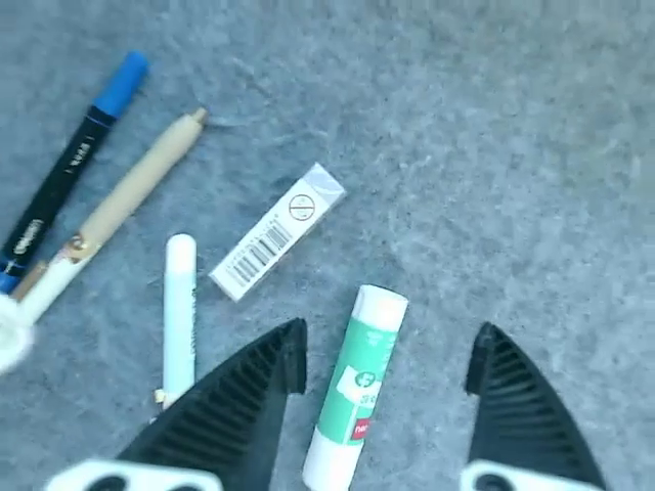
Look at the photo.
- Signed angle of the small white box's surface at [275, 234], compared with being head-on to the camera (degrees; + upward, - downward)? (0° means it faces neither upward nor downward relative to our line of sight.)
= 0
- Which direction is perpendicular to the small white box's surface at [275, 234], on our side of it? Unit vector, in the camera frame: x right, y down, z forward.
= (-0.06, 0.02, -1.00)
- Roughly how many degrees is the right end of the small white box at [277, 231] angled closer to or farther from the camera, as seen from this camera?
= 6 degrees closer
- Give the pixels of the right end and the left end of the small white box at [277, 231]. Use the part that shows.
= [333, 176] and [220, 288]
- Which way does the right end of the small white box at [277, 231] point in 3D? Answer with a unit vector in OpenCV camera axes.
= (0.71, -0.70, -0.06)
